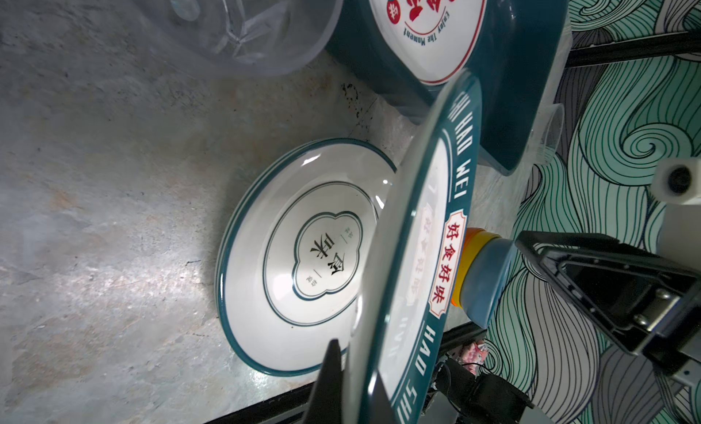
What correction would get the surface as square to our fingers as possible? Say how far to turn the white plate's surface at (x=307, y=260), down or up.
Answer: turn it 8° down
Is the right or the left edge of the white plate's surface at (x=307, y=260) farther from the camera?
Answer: right
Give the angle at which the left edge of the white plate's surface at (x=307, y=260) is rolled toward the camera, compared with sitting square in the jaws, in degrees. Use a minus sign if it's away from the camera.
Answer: 40
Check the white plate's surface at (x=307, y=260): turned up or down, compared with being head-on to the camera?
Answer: down
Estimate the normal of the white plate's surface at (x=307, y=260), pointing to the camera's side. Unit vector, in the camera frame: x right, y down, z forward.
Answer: x=0.67, y=0.24, z=-0.70
